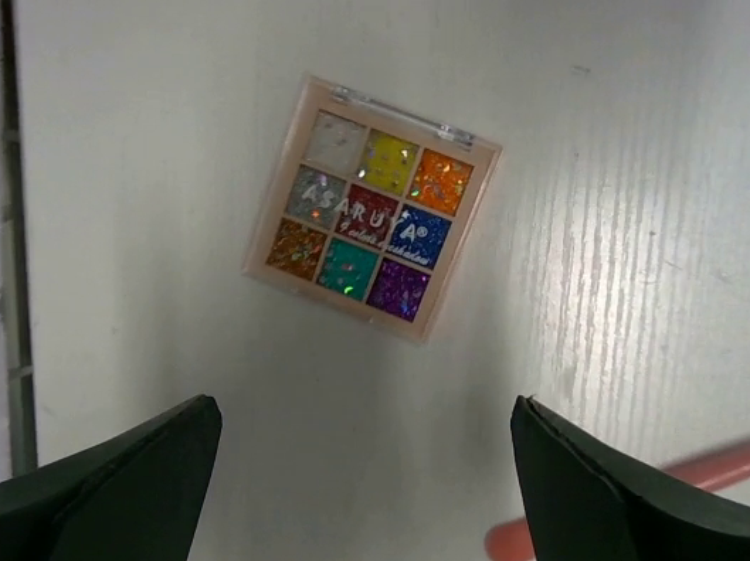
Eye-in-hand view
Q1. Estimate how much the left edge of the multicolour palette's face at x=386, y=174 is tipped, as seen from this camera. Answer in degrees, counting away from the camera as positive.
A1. 9

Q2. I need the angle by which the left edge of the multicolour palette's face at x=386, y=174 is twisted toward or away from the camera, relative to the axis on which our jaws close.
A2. away by 9°

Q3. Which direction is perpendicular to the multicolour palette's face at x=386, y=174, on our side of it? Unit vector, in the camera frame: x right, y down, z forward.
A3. [-0.17, 0.00, -0.99]

